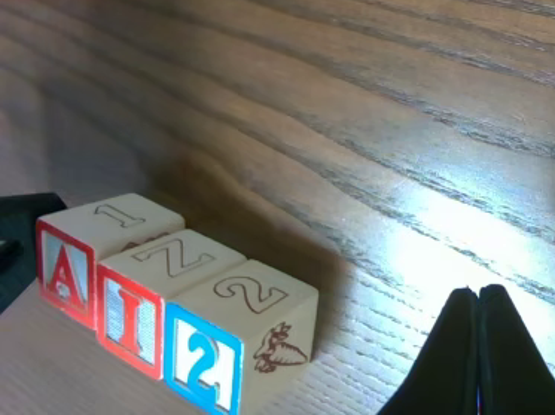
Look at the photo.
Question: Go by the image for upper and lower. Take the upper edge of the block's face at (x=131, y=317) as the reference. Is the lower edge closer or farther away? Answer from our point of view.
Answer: Farther away

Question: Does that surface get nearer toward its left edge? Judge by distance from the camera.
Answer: Nope

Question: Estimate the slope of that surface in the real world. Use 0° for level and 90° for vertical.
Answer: 1°

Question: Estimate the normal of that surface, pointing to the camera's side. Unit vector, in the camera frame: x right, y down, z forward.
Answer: (-0.68, 0.26, -0.68)

